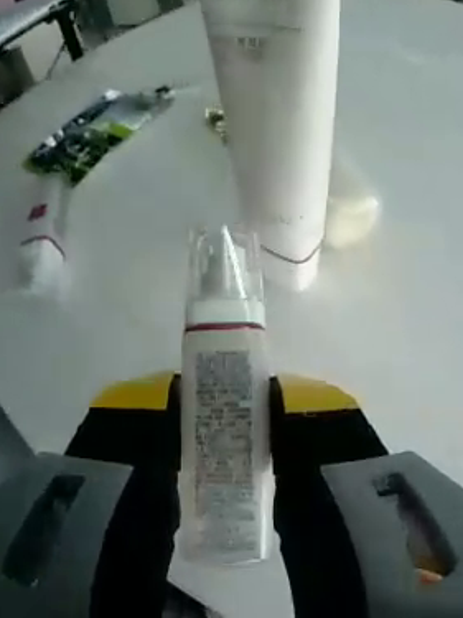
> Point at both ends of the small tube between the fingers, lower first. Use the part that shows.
<229, 563> and <223, 226>
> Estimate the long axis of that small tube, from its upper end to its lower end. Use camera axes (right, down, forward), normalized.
(0.02, 0.90, -0.44)
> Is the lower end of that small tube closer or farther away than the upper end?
Closer
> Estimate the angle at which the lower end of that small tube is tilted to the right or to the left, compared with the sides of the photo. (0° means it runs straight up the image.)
1° to the right
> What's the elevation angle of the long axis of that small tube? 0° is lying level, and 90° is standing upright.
1°
